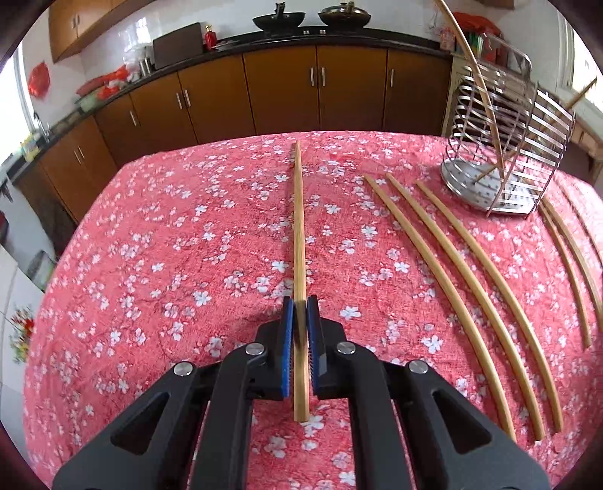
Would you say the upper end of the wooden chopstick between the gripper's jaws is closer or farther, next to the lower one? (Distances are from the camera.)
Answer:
Farther.
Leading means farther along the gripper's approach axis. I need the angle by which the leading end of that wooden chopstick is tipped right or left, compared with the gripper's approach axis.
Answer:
1 degree left.
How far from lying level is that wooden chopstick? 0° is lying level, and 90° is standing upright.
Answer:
1 degree.
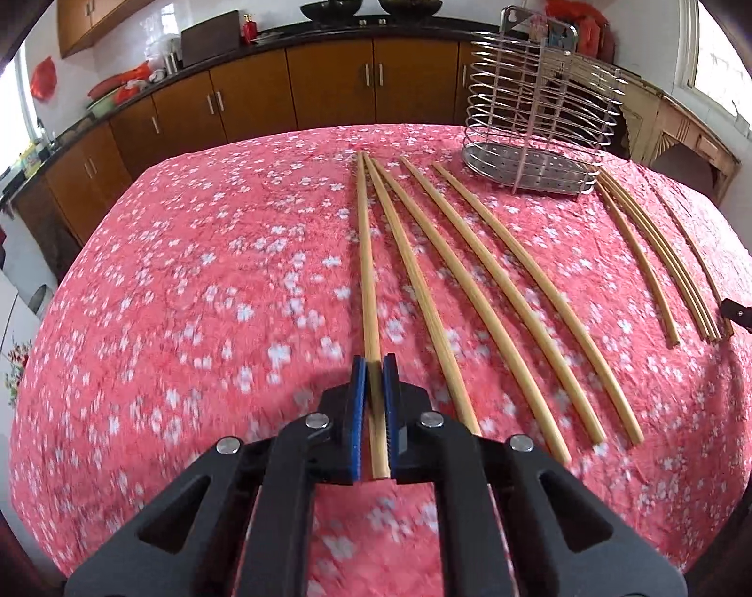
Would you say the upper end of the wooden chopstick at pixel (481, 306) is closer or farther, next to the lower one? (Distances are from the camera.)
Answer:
Farther.
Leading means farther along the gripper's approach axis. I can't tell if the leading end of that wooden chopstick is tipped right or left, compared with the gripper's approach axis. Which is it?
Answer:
Left.
